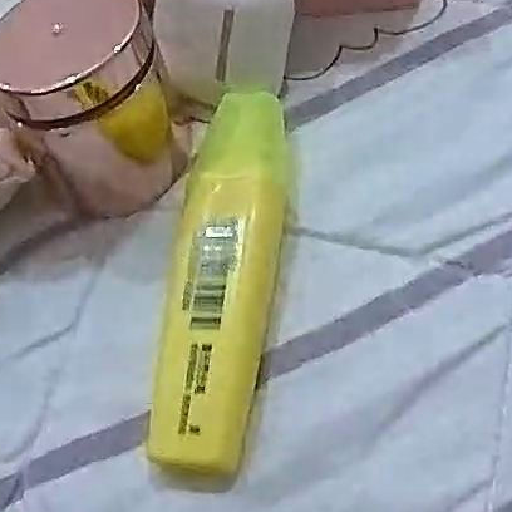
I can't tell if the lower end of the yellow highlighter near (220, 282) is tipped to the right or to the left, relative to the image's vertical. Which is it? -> to the left
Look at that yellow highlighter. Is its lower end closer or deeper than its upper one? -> closer
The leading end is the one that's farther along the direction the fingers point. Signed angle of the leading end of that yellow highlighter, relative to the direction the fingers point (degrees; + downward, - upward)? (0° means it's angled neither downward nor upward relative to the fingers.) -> -43
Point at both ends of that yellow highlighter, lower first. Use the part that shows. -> (187, 475) and (255, 89)
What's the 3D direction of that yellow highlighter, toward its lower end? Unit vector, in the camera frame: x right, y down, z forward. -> [-0.14, 0.89, -0.44]
